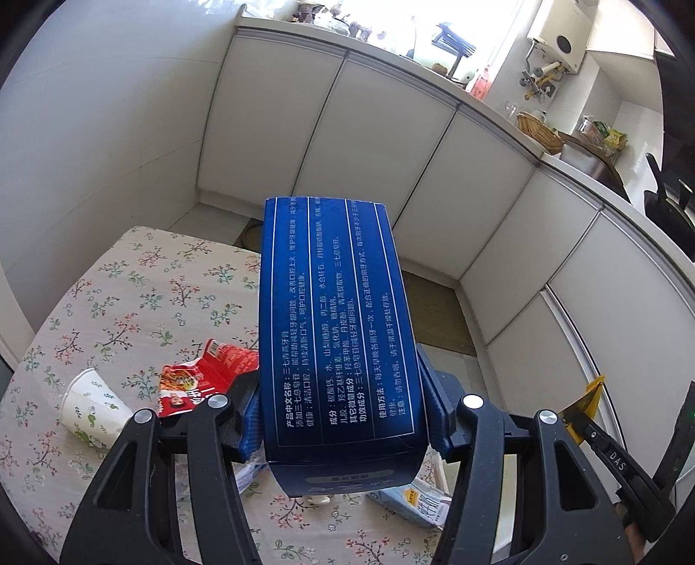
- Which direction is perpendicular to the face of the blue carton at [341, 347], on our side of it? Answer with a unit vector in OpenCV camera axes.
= (0.06, -0.45, -0.89)
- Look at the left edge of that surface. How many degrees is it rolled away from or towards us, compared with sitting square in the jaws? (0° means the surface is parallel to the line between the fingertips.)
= 3 degrees towards
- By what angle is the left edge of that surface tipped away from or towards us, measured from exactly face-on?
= 2 degrees towards
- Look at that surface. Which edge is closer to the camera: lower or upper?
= lower
